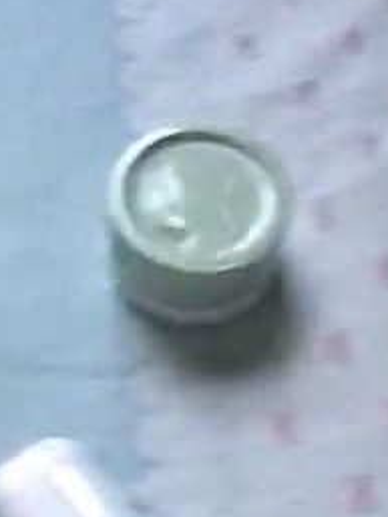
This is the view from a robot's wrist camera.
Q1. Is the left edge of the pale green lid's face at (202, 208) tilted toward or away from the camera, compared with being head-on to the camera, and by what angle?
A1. 1° toward

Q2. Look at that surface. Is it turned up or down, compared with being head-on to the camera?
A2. Up

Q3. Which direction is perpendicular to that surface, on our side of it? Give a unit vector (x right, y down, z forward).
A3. x=0.01, y=-0.58, z=-0.82

